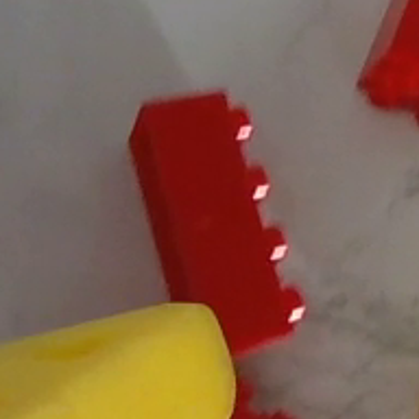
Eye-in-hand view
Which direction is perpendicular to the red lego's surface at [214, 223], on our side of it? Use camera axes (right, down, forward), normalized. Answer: (0.14, -0.21, -0.97)
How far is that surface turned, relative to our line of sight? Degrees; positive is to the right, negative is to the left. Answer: 8
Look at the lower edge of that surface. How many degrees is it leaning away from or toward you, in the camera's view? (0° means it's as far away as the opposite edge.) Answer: 12° toward
